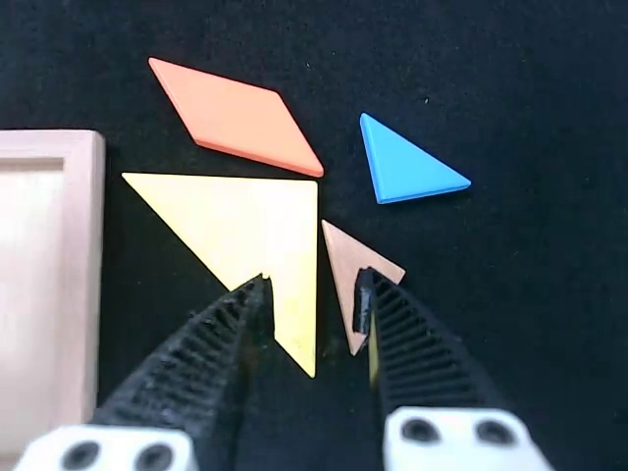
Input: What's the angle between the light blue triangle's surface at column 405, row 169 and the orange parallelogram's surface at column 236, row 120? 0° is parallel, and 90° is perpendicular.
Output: 3°
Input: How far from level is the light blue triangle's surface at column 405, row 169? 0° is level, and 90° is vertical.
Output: 2°
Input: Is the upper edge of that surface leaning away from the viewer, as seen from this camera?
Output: yes
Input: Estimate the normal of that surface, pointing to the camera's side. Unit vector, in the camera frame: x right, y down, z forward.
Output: x=0.05, y=-0.16, z=-0.99
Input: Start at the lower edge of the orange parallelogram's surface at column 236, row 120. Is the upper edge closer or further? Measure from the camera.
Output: further
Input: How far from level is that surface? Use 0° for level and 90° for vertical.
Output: 3°
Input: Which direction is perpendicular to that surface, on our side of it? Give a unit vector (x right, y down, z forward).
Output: x=0.11, y=-0.18, z=-0.98
